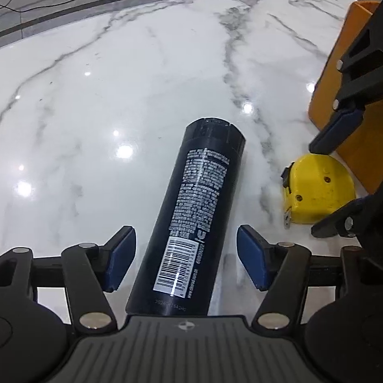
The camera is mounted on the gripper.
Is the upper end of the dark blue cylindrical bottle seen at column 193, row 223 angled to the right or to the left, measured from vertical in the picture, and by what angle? 15° to the right
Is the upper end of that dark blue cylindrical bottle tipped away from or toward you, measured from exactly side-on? away from me
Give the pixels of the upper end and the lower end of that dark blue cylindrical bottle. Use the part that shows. column 221, row 119 and column 164, row 327
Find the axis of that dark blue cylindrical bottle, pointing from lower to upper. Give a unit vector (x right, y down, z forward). (0.24, -0.84, 0.48)
